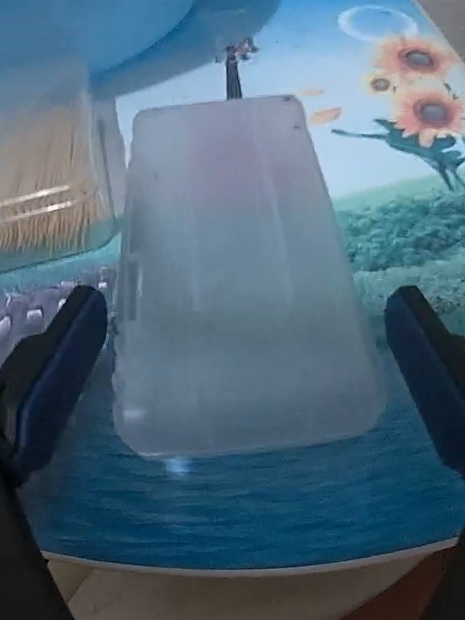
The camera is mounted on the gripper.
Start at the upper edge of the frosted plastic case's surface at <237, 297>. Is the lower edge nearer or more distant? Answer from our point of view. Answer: nearer
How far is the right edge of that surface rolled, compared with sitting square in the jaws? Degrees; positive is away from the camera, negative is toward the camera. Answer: 0
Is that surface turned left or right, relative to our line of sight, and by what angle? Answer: left by 1°
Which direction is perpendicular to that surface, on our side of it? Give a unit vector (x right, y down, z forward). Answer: (-0.03, -0.35, -0.94)
